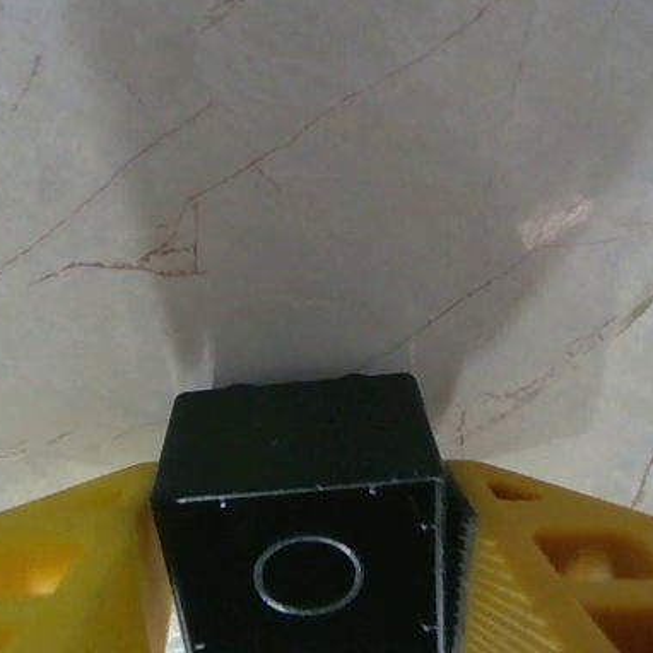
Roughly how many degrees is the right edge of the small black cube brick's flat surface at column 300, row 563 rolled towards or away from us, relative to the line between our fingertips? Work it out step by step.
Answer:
Normal (right, down, forward): [0.06, 0.41, -0.91]
Line between the fingertips: [1.00, -0.01, 0.03]
Result: Away by 1 degree
